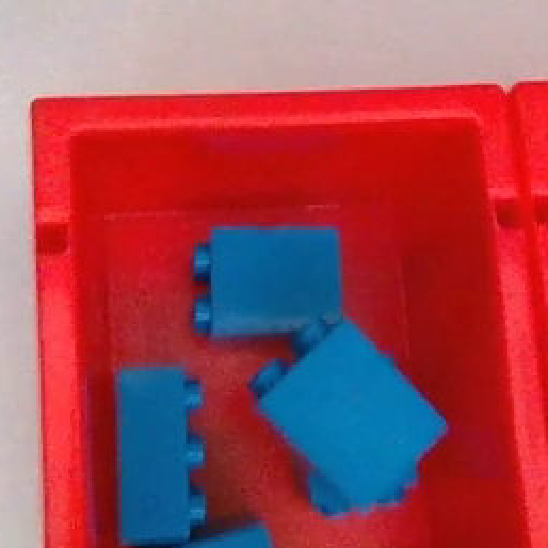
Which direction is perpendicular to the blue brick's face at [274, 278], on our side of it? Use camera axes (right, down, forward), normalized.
(0.11, -0.19, -0.98)
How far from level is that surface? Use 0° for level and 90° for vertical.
1°.
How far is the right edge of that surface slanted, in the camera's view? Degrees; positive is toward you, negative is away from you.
-6
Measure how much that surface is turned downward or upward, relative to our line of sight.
11° upward.
